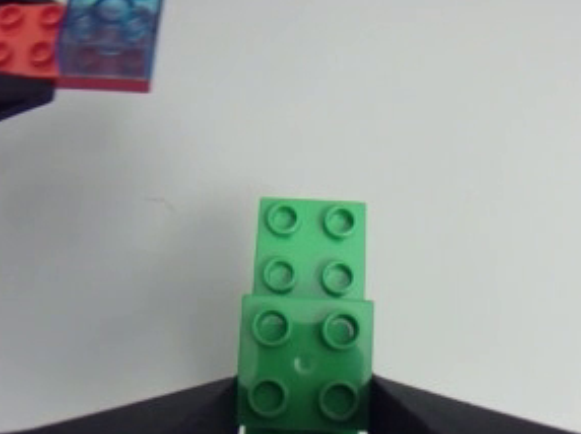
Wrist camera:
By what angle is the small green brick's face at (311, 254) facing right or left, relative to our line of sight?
0 degrees
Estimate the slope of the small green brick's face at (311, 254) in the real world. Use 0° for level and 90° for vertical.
7 degrees
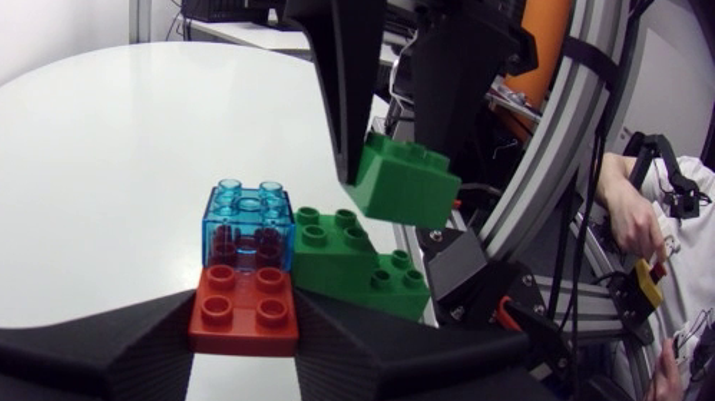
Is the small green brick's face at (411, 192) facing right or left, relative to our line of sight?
right
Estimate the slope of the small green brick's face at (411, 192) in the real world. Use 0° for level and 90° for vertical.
69 degrees
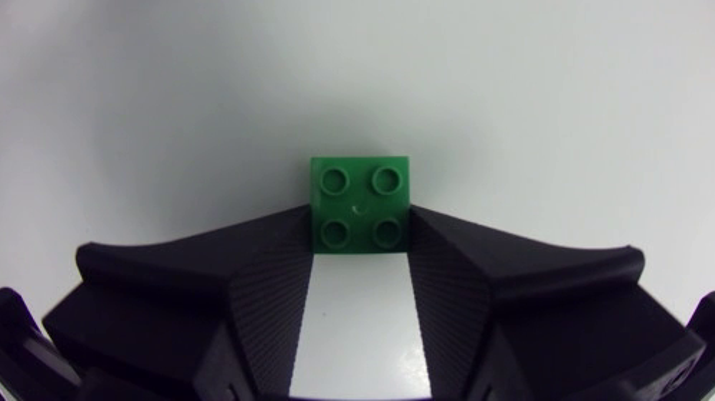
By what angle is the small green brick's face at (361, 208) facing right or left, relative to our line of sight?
right by 1 degree
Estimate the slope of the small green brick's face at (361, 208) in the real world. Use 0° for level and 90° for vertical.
7 degrees
